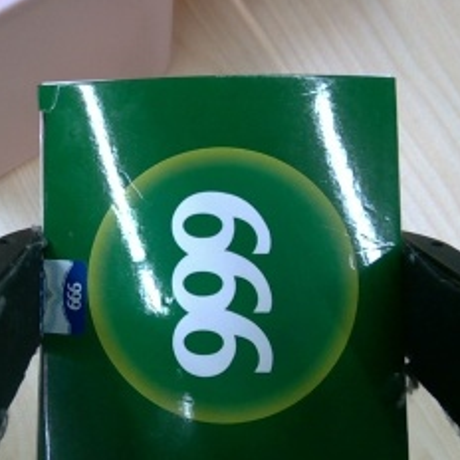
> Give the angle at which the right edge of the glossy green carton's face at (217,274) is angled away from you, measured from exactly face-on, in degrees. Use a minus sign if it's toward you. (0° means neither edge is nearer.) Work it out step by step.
Normal (right, down, forward): x=0.09, y=-0.01, z=-1.00
Result: 3
